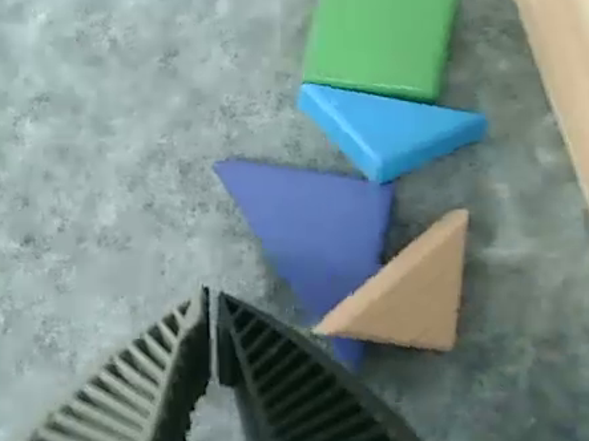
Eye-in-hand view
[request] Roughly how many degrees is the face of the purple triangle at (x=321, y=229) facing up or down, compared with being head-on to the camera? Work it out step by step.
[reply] Normal (right, down, forward): x=-0.10, y=-0.18, z=-0.98
Result: 9° up
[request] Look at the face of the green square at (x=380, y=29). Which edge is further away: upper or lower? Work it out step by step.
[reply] Normal (right, down, forward): x=-0.07, y=-0.17, z=-0.98
Result: upper
